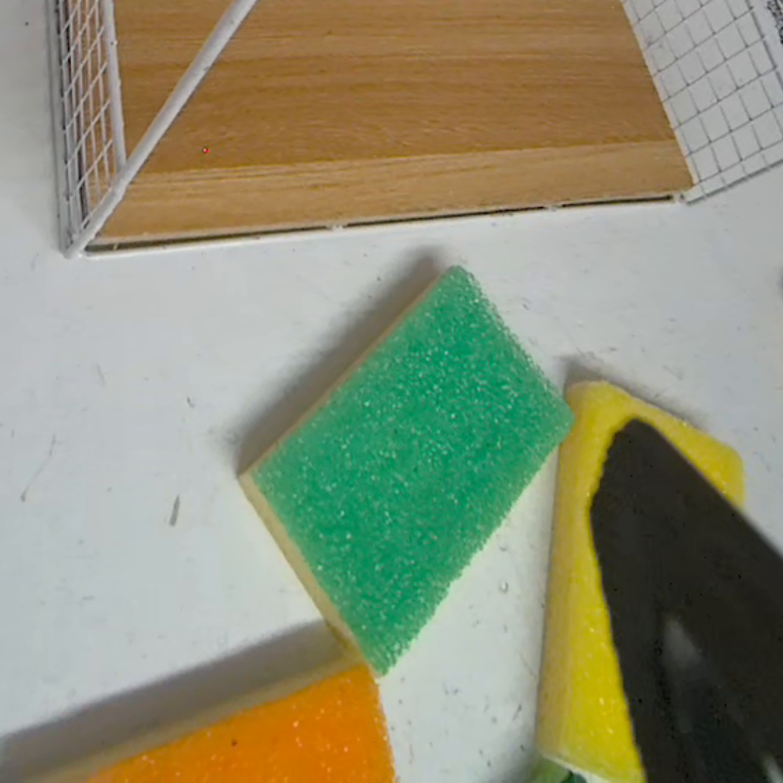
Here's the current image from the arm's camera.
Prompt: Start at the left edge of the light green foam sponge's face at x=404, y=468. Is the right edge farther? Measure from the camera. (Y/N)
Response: Y

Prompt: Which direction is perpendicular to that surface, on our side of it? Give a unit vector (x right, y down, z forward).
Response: [0.46, -0.14, -0.88]

